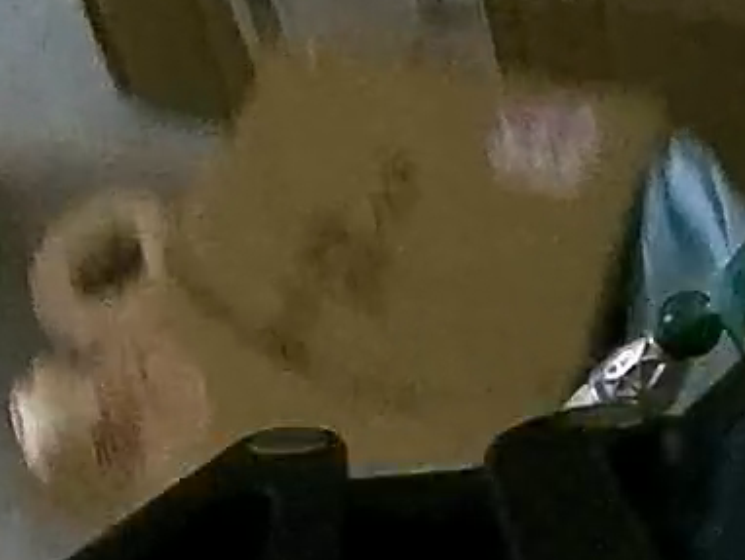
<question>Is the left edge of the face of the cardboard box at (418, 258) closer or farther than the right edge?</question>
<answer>farther</answer>
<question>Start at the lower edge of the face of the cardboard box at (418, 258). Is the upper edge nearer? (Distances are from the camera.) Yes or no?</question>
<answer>no</answer>
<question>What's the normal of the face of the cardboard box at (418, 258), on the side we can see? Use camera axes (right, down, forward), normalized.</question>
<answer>[-0.18, -0.69, -0.70]</answer>
